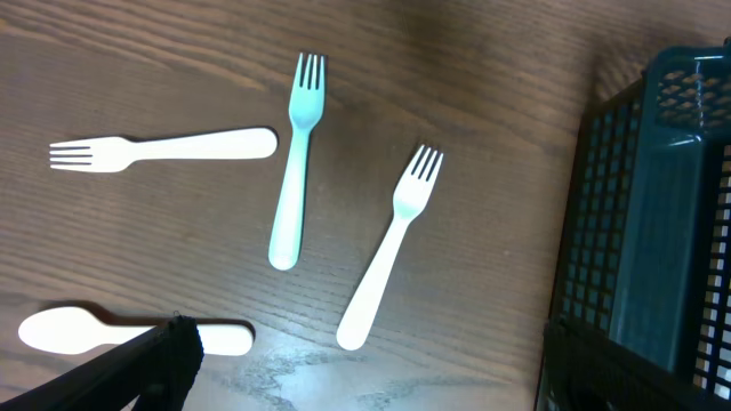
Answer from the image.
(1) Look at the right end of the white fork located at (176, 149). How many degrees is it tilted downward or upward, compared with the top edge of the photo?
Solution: up by 4°
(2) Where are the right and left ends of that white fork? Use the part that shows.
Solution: (277, 141) and (49, 159)
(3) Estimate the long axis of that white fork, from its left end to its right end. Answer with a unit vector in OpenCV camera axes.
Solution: (1.00, -0.08, 0.02)
